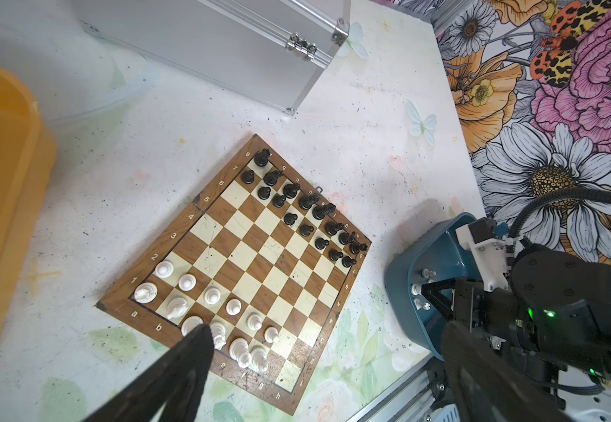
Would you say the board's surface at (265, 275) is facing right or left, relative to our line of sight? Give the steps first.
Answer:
Normal (right, down, forward): [0.42, -0.18, -0.89]
Result: right
